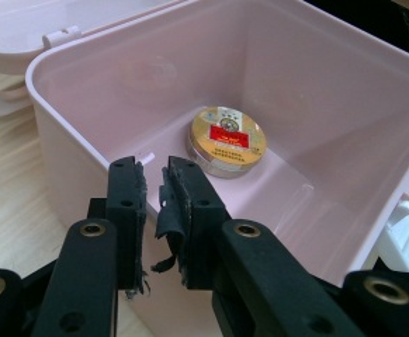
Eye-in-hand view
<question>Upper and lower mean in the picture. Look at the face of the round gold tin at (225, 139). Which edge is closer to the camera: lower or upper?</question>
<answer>lower</answer>
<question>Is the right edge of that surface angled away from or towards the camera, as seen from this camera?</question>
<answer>away</answer>
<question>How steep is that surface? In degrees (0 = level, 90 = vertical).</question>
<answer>1 degree</answer>
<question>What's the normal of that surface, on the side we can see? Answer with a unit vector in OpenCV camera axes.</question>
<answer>[0.31, -0.55, -0.77]</answer>
